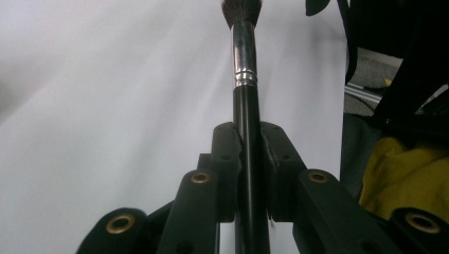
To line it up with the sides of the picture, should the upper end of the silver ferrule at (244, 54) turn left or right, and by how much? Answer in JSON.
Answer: {"turn": "right", "degrees": 4}
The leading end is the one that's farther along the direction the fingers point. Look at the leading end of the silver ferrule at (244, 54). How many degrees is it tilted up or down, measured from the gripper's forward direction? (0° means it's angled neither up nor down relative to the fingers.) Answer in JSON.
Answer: {"direction": "up", "degrees": 43}
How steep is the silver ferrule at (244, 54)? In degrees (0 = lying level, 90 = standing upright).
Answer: 4°.
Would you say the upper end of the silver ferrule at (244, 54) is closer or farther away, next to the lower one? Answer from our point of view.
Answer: Farther away.
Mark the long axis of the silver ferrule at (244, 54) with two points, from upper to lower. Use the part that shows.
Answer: (242, 21) and (246, 86)
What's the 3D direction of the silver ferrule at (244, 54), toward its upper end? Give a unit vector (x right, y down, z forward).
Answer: x=-0.01, y=-0.87, z=0.49
